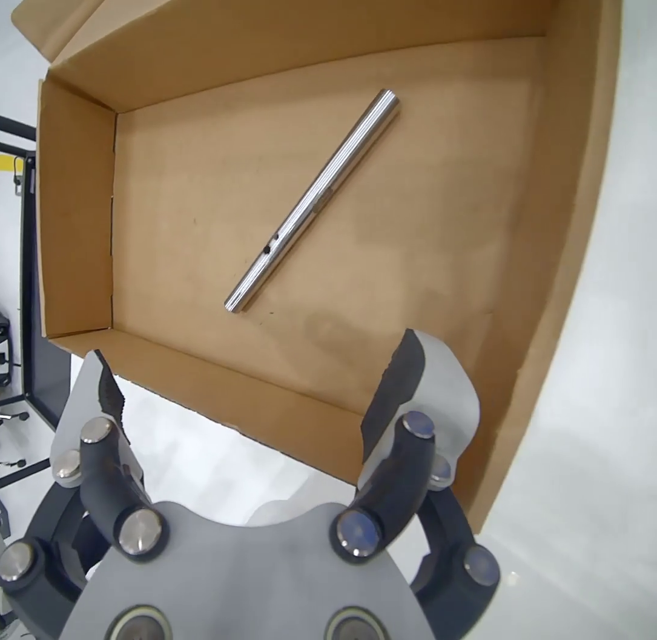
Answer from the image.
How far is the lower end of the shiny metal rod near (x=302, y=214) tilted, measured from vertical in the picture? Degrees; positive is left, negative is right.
37
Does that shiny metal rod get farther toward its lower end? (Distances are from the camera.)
Yes.
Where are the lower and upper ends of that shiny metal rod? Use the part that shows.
(x=229, y=311) and (x=395, y=94)
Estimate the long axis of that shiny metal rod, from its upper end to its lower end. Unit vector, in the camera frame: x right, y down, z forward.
[-0.66, 0.67, 0.34]
